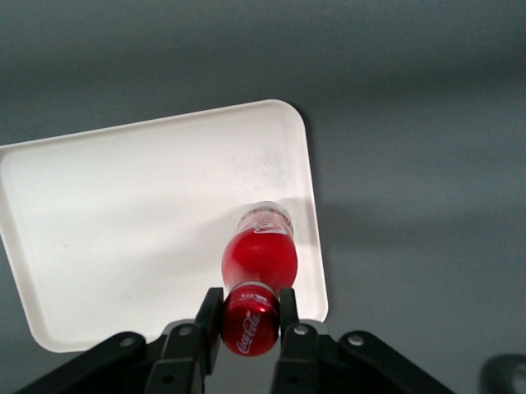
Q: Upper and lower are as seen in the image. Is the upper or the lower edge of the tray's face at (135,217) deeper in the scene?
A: the lower edge
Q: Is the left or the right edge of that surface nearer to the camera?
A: the right edge
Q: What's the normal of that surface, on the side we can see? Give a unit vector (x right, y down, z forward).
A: [-0.10, 0.18, -0.98]
